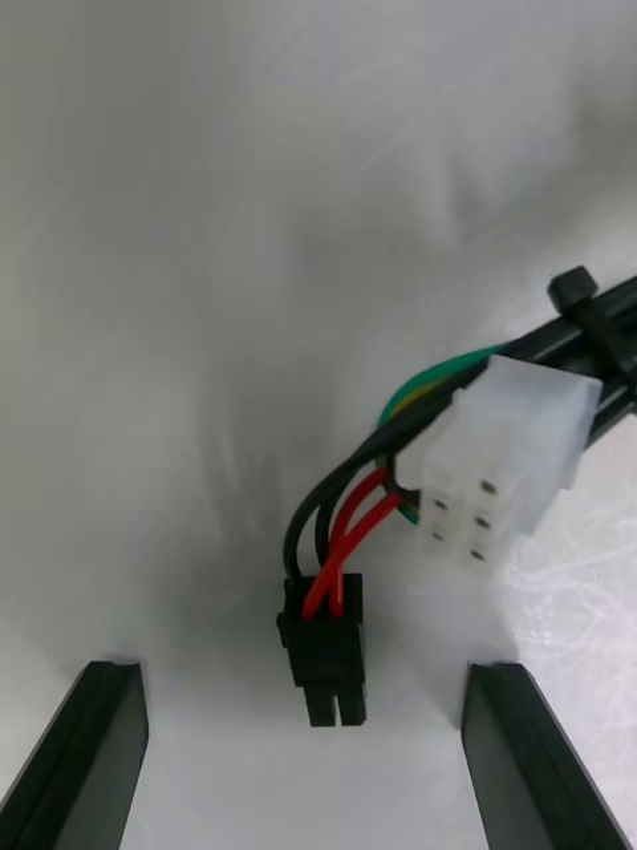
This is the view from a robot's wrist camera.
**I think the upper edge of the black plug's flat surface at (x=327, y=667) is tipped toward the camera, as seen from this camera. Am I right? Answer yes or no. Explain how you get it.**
Normal (right, down, forward): (-0.02, 0.33, -0.94)
Result: Yes.

